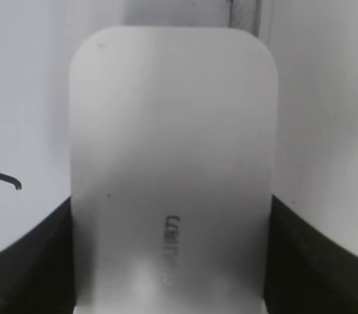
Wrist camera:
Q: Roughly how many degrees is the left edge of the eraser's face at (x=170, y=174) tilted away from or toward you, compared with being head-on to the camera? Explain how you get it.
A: Normal (right, down, forward): x=0.05, y=0.15, z=-0.99
Result: toward me by 1°
